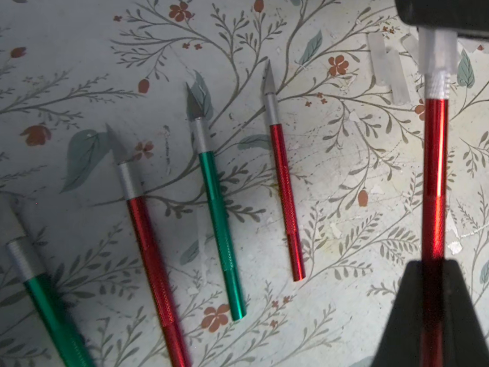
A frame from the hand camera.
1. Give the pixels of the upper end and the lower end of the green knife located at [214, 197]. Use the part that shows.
[191, 83] and [240, 318]
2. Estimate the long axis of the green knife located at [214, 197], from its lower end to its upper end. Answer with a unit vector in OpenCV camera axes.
[-0.26, -0.96, 0.09]
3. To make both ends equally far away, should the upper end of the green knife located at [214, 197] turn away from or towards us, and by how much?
turn it 5 degrees towards us
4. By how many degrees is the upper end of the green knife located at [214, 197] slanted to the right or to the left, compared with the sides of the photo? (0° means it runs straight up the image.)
12 degrees left
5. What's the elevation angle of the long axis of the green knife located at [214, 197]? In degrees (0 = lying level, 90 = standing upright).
2 degrees
